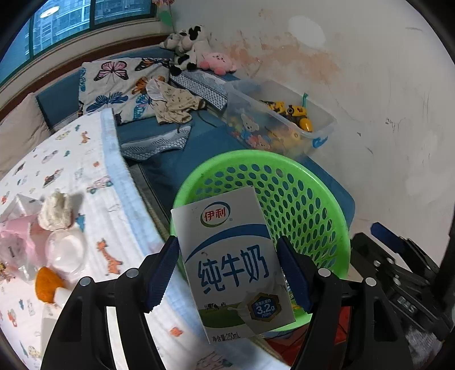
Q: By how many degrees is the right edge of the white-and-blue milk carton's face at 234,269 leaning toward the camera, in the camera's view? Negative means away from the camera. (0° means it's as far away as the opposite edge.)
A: 2
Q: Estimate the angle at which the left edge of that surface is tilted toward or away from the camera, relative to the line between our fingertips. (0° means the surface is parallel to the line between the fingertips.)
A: Away by 5°.
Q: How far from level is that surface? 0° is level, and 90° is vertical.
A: 16°.
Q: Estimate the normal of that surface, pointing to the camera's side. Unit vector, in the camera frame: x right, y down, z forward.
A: [-0.08, -0.46, -0.89]
